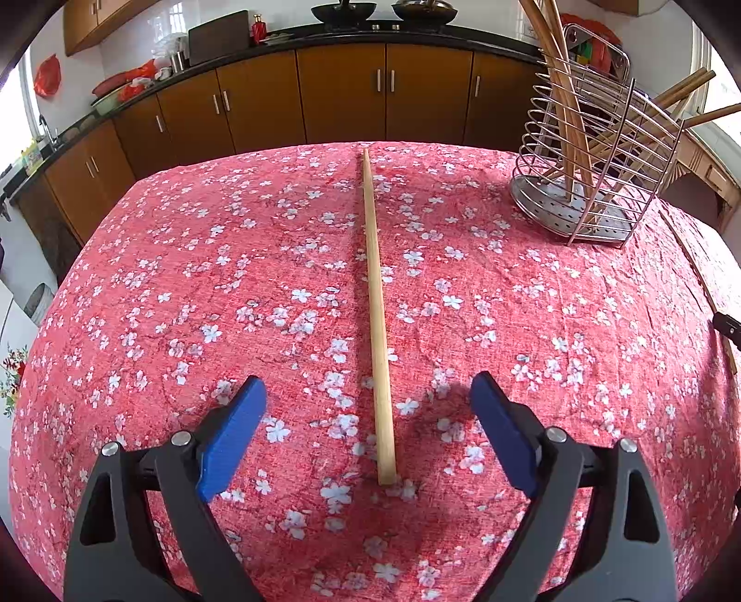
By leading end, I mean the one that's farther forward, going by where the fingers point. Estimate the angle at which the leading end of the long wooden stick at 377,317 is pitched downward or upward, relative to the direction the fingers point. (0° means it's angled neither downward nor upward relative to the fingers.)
upward by 38°
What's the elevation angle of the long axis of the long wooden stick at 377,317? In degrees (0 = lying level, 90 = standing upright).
0°
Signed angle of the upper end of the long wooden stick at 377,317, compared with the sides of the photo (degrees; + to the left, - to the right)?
4
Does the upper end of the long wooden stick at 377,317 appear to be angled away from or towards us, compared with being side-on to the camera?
away from us
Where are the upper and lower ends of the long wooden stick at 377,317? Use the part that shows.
365,149 and 387,485
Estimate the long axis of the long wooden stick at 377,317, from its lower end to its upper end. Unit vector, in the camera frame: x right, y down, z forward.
x=-0.04, y=-0.81, z=0.59
